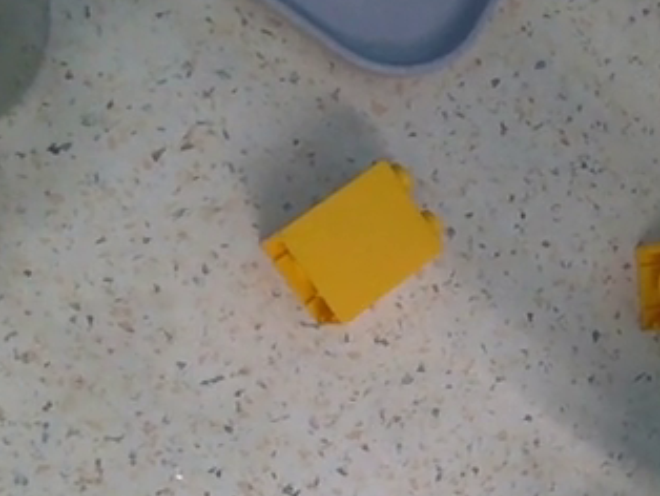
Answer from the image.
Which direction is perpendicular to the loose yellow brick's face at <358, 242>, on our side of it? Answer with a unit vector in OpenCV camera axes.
(0.22, -0.08, -0.97)

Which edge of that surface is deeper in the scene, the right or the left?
Right.

